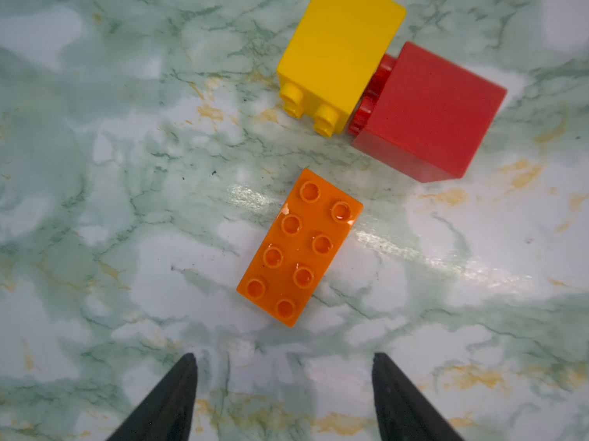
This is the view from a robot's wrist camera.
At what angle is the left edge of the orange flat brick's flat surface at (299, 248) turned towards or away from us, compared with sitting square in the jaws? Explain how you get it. Normal (right, down, forward): (-0.02, 0.06, -1.00)
Line between the fingertips: (1.00, 0.00, 0.06)
Result: 4° away
